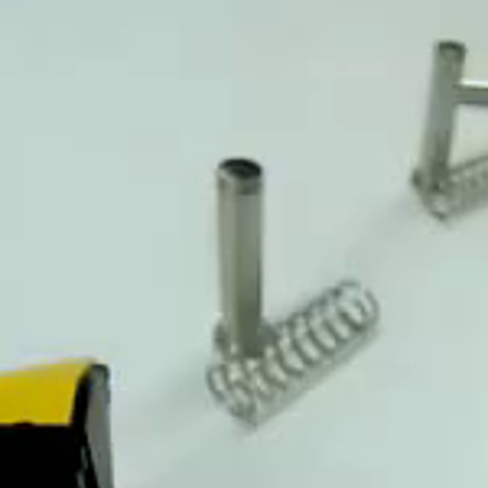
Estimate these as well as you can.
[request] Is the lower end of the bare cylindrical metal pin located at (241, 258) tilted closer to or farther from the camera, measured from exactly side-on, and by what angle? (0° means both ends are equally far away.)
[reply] Farther by 41°
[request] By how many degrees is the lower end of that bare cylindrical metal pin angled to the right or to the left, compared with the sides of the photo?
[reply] 0°
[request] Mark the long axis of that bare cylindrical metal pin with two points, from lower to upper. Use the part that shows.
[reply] (242, 356) and (241, 160)
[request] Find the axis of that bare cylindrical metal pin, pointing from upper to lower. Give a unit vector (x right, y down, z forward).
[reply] (-0.01, 0.78, 0.63)
